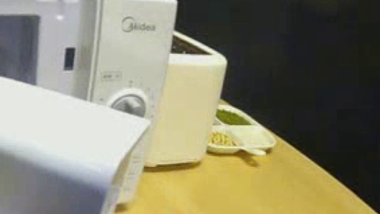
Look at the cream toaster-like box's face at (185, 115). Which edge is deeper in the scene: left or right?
Right.
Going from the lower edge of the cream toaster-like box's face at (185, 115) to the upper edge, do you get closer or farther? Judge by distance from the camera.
Closer.
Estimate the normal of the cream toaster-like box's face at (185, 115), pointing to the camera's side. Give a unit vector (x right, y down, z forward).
[0.50, 0.42, -0.76]
